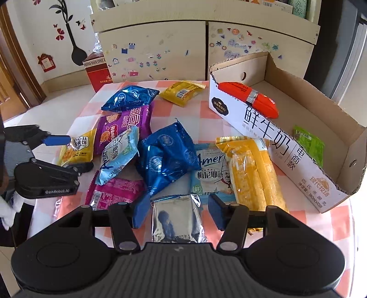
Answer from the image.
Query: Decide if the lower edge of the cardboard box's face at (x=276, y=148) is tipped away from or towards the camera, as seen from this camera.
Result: away
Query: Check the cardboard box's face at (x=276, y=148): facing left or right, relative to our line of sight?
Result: left
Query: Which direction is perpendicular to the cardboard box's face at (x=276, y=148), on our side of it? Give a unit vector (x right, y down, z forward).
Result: [-0.82, 0.50, -0.28]
